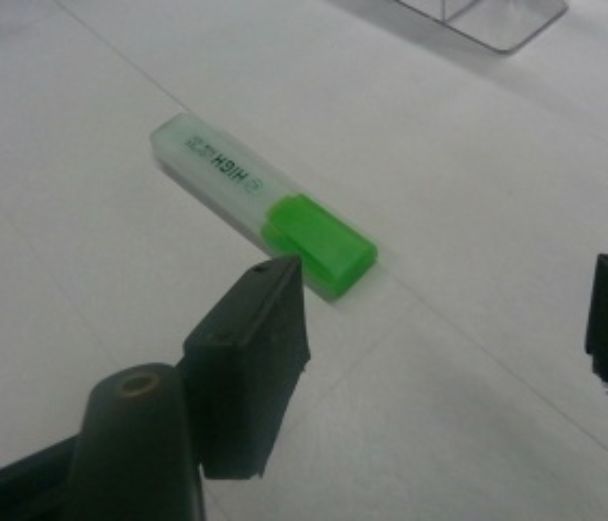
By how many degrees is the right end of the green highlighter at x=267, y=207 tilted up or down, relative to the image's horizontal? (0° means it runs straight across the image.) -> 38 degrees down
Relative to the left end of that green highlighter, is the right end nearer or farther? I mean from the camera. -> nearer
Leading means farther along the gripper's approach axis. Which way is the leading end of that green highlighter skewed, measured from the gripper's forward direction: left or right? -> left
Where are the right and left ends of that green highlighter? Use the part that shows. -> x=360, y=280 and x=161, y=123
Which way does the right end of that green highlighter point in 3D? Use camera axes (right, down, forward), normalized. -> x=0.65, y=0.55, z=-0.52
